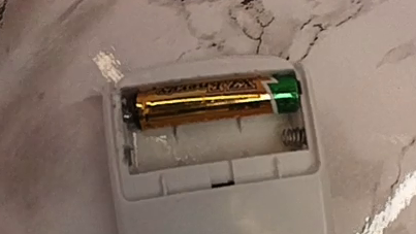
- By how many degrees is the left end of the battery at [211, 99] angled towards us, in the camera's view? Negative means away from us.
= 6
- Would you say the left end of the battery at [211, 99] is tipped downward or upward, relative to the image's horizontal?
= Downward
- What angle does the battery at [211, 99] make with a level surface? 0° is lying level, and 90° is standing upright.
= 1°
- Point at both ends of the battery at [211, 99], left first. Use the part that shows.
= [122, 115] and [300, 89]
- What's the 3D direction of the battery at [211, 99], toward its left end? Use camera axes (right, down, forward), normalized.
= [-0.99, 0.15, -0.09]
